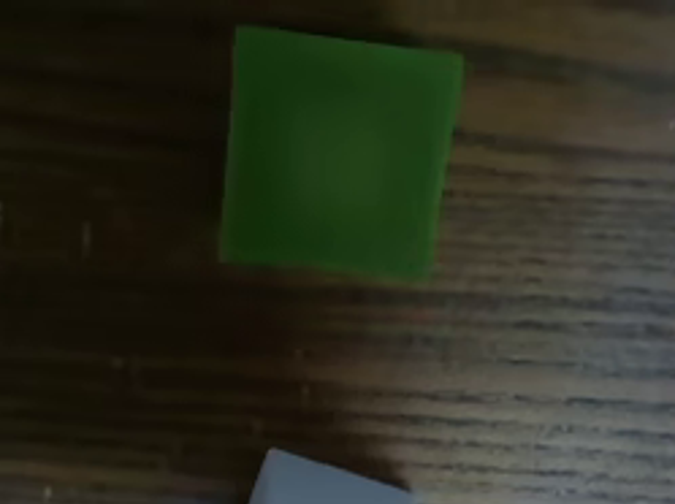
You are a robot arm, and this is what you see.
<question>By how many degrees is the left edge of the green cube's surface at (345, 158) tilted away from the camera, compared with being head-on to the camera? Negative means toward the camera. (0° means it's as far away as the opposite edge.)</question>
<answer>-3</answer>
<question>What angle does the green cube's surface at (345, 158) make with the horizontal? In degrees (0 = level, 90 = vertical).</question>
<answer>0 degrees</answer>
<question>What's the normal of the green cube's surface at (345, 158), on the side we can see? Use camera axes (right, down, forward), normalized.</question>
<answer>(0.05, 0.14, -0.99)</answer>
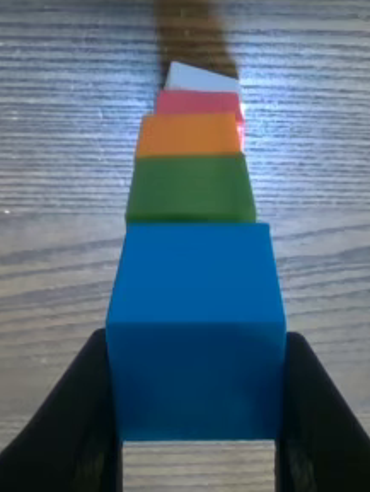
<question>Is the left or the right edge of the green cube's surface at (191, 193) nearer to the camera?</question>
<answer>Right</answer>
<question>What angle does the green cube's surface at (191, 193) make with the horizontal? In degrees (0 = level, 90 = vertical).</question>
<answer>78 degrees</answer>
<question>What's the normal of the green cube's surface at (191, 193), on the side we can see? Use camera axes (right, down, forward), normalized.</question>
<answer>(-0.11, -0.70, -0.71)</answer>
